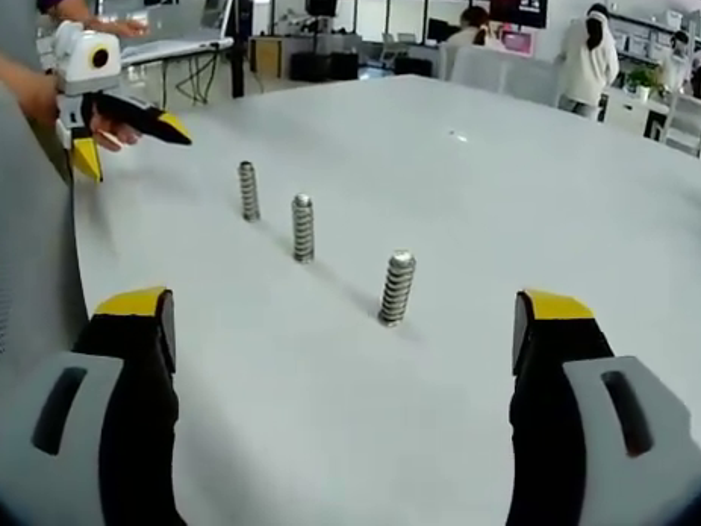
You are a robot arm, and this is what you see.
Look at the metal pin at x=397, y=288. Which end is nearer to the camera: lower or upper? the upper end
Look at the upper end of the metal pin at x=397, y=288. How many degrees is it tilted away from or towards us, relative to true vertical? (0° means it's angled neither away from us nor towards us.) 2° towards us
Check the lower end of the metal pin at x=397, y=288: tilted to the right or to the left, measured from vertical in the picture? to the left
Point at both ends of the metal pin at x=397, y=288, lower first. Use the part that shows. x=388, y=326 and x=405, y=250
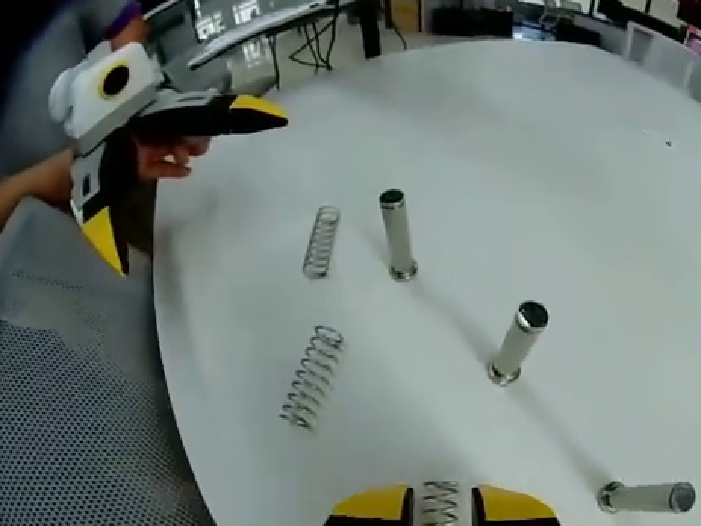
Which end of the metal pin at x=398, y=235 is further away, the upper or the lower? the lower end
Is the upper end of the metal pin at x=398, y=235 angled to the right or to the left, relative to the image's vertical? to the left
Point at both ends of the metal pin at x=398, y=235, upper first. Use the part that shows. x=390, y=189 and x=406, y=281
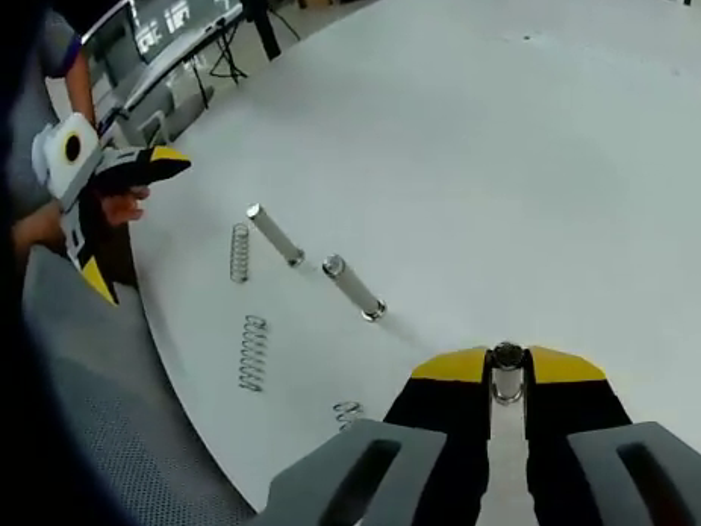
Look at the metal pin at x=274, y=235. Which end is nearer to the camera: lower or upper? the upper end
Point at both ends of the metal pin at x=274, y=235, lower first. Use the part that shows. x=300, y=262 and x=250, y=207
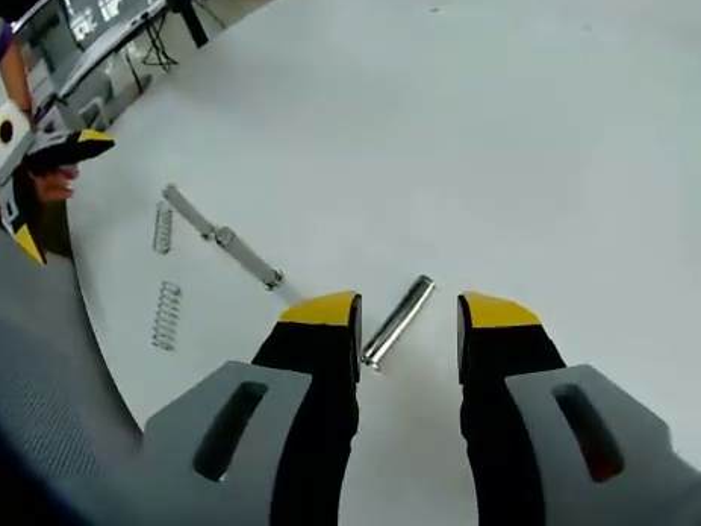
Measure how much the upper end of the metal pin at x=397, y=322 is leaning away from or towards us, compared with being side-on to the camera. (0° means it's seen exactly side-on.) 1° away from us
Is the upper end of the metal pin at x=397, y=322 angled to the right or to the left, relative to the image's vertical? to the right
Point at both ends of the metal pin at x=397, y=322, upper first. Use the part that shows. x=429, y=278 and x=364, y=364
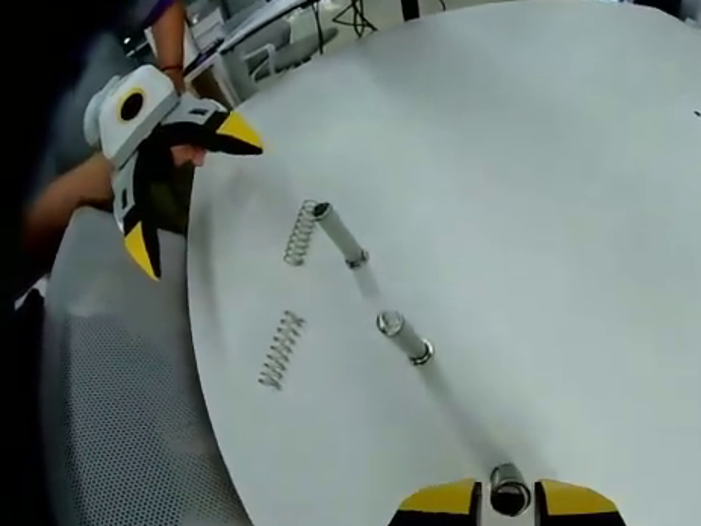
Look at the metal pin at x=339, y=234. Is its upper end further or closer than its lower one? closer
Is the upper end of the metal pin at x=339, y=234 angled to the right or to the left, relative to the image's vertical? to the left
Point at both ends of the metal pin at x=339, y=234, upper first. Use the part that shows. x=317, y=203 and x=362, y=265
